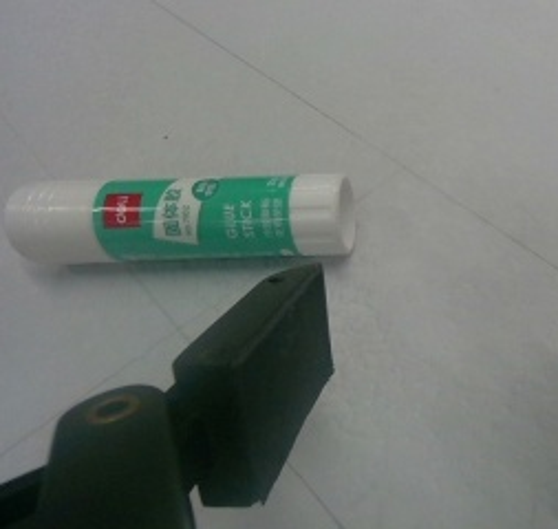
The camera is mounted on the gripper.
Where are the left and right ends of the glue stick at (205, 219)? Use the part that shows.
(5, 227) and (353, 213)
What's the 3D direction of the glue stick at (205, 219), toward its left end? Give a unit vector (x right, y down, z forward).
x=-0.94, y=0.04, z=0.34
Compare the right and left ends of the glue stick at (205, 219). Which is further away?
The left end
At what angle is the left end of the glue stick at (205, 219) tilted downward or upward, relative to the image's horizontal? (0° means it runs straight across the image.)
2 degrees downward
